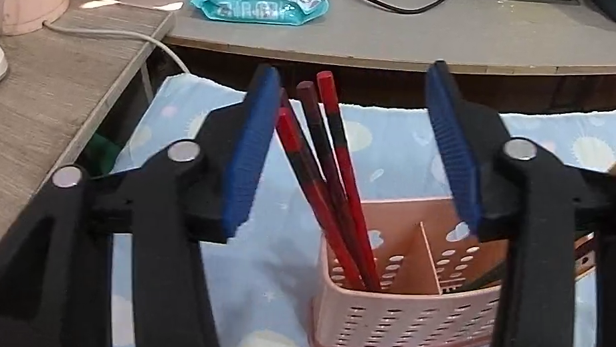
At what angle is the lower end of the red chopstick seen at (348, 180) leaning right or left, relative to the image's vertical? 14 degrees right
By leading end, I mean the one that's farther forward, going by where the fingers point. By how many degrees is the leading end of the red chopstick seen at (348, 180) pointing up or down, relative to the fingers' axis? 72 degrees up
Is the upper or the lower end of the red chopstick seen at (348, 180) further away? lower
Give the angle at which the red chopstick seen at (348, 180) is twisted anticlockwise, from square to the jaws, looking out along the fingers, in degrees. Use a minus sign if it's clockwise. 12
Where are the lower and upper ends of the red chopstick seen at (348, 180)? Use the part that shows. (376, 286) and (324, 71)
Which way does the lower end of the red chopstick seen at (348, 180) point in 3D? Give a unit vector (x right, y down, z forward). (0.22, 0.88, 0.43)
